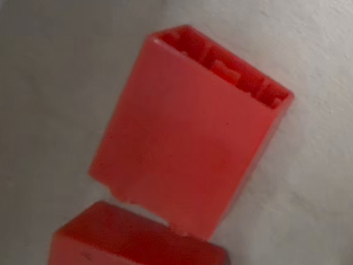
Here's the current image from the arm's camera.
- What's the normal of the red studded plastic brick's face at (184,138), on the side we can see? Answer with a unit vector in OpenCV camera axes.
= (-0.49, 0.35, -0.80)
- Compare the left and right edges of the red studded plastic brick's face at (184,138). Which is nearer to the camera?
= Right
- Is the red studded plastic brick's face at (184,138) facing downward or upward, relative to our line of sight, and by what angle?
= Down by 25°
